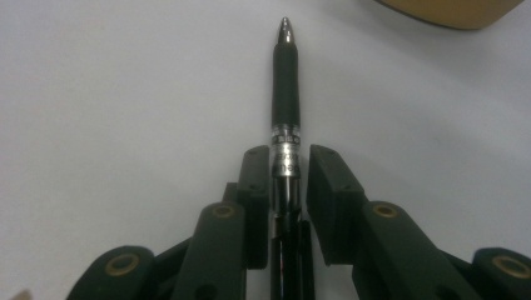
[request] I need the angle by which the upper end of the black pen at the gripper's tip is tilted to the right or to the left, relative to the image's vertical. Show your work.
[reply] Ends: upper (286, 18); lower (284, 299)
Result: 0 degrees
